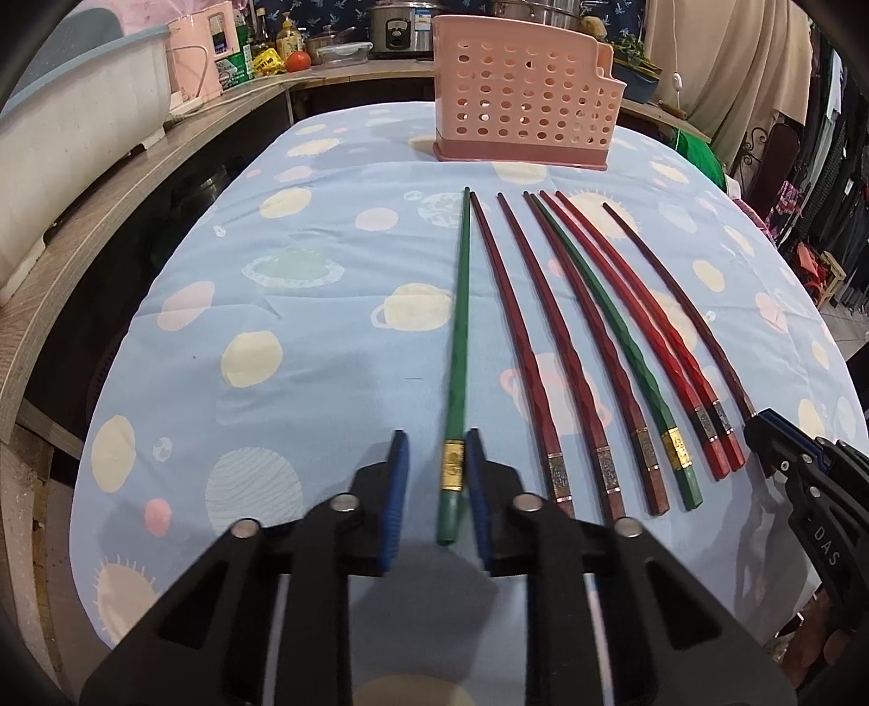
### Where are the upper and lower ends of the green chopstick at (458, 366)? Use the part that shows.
(466, 187) and (446, 545)

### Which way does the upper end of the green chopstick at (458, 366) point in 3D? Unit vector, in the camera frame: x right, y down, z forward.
x=0.09, y=-0.82, z=0.56

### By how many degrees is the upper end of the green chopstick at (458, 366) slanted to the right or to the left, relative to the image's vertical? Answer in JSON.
{"direction": "right", "degrees": 3}

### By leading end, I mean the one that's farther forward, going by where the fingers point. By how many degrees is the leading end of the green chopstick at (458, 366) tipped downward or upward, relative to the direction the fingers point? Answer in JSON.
{"direction": "up", "degrees": 40}

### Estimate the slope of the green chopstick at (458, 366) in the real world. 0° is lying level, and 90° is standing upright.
0°

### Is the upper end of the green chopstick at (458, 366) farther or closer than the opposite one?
Farther

